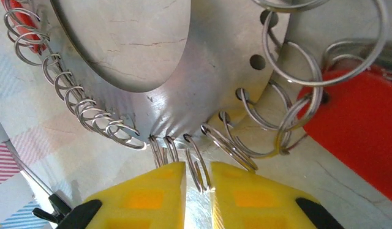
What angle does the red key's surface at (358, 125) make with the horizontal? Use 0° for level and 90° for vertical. 18°.
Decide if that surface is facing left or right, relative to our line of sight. Left.
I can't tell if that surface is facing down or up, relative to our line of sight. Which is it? Down.
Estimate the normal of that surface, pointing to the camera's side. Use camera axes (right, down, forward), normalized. x=-0.68, y=0.20, z=-0.70
